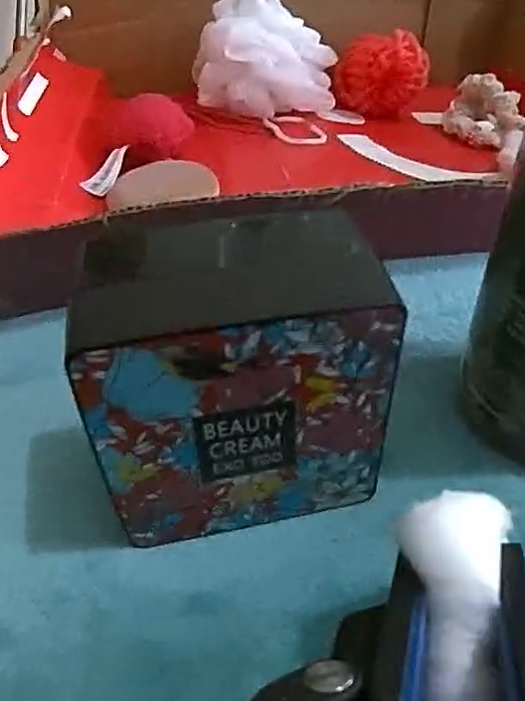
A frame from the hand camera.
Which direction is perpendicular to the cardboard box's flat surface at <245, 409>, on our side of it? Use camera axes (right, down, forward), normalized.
x=0.19, y=0.63, z=-0.75
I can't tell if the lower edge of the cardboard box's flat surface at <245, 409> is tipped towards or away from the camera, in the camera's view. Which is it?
Away.
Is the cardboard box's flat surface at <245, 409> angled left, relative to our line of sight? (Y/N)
N
